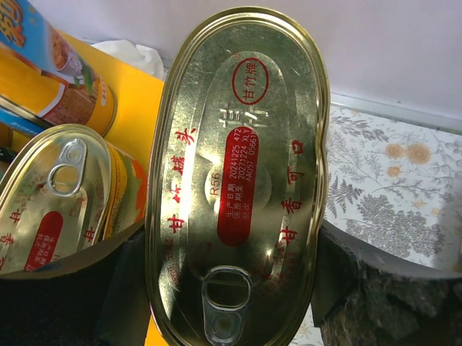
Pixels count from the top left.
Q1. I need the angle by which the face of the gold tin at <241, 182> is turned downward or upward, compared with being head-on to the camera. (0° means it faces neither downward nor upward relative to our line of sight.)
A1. 3 degrees up.

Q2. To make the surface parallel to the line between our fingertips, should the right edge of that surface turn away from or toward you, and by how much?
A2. 0 degrees.

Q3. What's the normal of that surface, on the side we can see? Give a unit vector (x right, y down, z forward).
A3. [-0.02, -0.08, -1.00]

